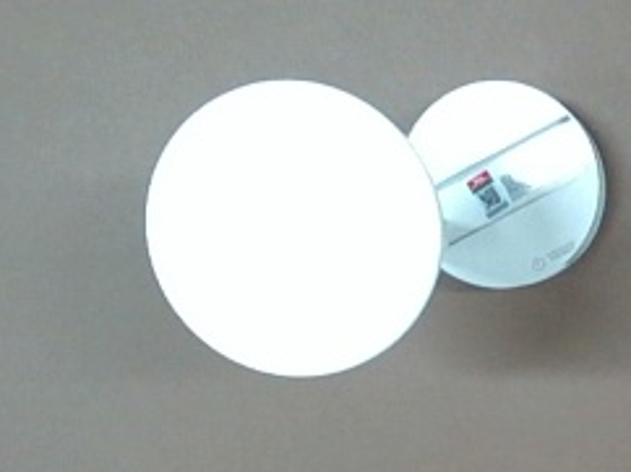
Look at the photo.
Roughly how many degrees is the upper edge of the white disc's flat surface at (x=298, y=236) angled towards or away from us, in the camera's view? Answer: 2° away from us.
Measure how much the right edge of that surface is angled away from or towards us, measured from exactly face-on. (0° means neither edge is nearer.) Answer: 14° towards us.
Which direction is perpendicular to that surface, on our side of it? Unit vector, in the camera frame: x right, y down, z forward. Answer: [-0.23, -0.04, -0.97]
